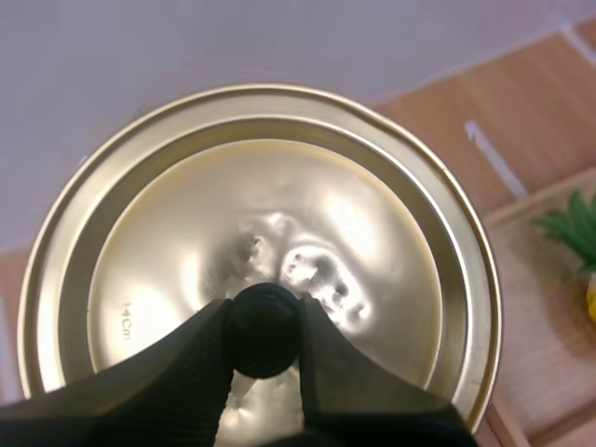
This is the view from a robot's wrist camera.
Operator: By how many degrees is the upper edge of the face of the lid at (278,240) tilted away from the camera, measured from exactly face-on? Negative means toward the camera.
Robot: 4
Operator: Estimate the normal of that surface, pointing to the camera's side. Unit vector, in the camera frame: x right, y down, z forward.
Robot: (0.02, -0.11, -0.99)
